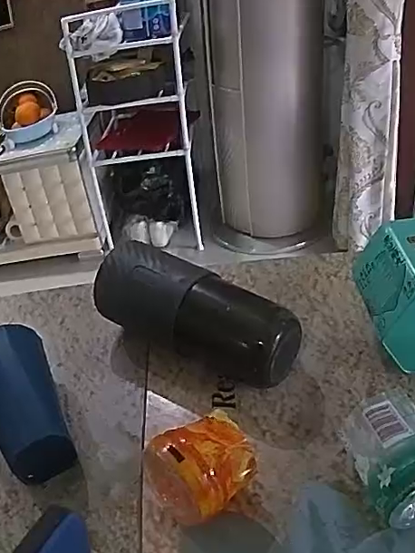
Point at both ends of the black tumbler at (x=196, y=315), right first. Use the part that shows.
(x=293, y=362) and (x=100, y=267)
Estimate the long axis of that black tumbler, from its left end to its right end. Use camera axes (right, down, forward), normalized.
(0.82, 0.38, -0.44)
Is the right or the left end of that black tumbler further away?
The left end
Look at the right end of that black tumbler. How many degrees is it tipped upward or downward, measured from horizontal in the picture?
26 deg downward
